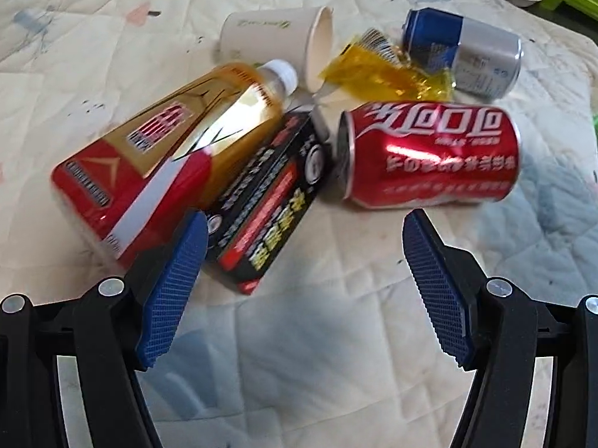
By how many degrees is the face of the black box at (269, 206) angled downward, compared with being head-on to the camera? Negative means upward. 9
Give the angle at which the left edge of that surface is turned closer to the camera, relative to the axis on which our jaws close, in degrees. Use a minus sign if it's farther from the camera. 54
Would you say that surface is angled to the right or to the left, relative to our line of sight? to the right
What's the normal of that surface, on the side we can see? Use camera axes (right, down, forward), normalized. [0.81, 0.12, -0.57]
